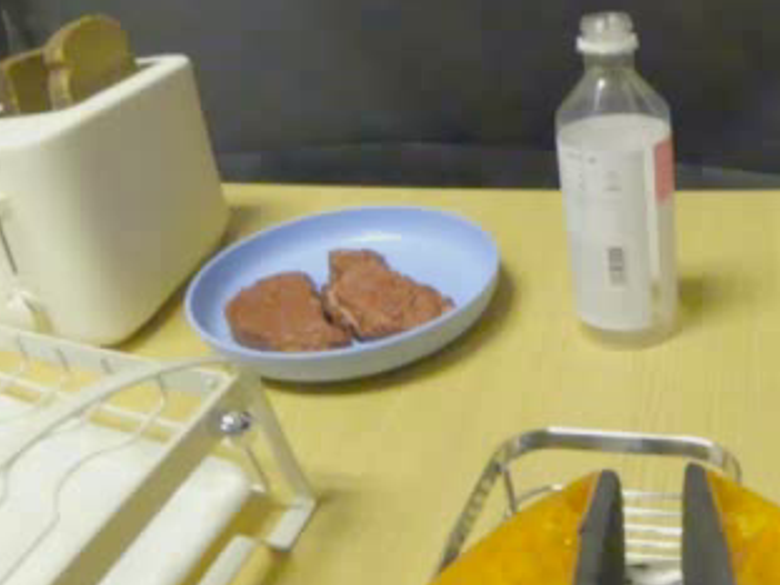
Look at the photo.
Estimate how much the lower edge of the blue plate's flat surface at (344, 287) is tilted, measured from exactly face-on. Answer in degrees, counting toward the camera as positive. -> 59
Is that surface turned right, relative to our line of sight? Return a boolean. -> false
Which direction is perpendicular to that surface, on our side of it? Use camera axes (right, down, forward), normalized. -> [-0.24, -0.82, -0.52]
